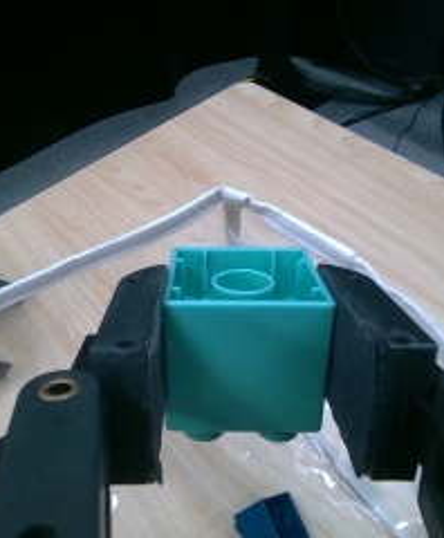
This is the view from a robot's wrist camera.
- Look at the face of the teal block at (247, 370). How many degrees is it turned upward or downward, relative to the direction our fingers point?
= 0°.
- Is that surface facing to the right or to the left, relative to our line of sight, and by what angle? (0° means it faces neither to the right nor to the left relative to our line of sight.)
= 3° right.
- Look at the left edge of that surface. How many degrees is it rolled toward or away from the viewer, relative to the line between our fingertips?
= 3° away.
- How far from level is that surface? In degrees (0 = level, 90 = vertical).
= 58°.
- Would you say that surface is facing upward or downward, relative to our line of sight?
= Down.
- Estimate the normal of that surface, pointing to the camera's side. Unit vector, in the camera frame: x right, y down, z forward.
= x=0.00, y=0.31, z=-0.95
